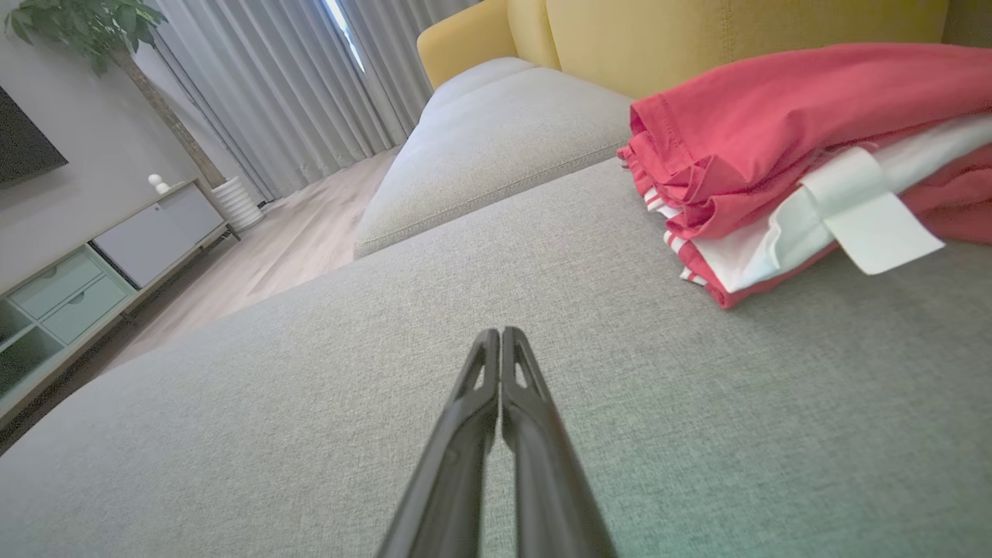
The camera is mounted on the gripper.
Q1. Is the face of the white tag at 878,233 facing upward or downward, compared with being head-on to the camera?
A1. Upward.

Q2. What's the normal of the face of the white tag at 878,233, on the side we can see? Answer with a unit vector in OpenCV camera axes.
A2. x=-0.60, y=-0.53, z=-0.60

